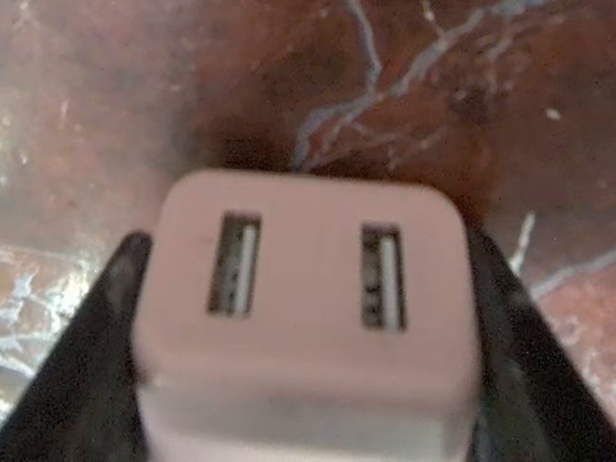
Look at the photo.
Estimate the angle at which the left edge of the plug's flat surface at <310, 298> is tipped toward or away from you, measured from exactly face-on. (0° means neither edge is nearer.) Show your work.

Normal (right, down, forward): (0.02, -0.50, -0.87)
Result: 2° toward me

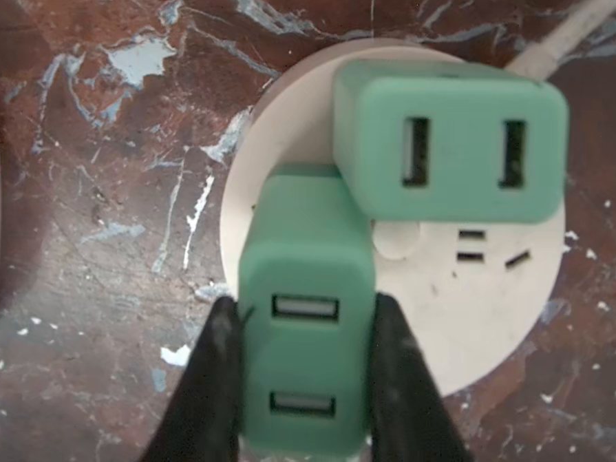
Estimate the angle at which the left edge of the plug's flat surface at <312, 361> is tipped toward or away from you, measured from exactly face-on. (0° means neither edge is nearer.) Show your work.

Normal (right, down, forward): (0.02, 0.39, -0.92)
Result: 2° toward me

